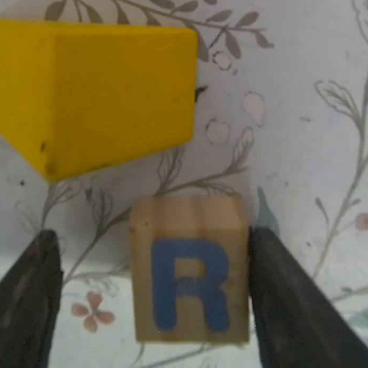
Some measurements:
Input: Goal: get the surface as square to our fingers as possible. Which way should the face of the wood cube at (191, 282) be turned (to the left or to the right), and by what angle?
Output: turn it 6° to the right
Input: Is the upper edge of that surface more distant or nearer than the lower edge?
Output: nearer
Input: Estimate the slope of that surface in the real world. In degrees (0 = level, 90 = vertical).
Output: 3°
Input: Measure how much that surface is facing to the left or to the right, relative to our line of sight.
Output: 0°
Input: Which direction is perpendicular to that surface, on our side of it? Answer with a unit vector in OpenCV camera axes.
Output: (-0.02, 0.40, -0.92)
